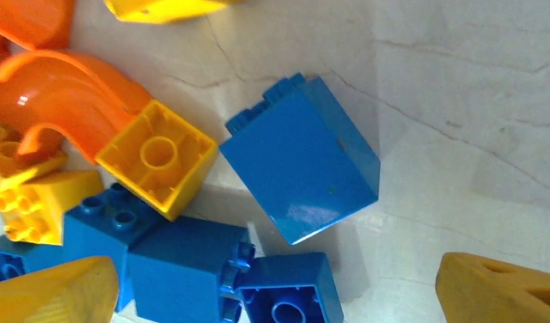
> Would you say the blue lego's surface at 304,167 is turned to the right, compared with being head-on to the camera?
nope
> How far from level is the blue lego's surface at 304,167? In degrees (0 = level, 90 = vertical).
1 deg
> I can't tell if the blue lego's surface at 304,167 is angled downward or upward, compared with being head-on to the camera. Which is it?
down
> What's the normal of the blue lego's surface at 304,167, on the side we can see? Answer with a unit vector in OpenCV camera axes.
x=-0.28, y=0.33, z=-0.90
